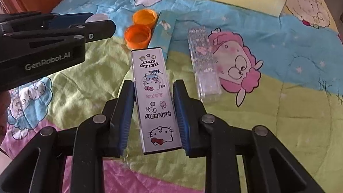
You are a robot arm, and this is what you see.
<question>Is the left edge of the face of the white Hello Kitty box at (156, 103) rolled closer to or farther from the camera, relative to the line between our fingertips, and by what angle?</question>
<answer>1 degree closer</answer>
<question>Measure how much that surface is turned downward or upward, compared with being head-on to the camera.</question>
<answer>19 degrees up</answer>
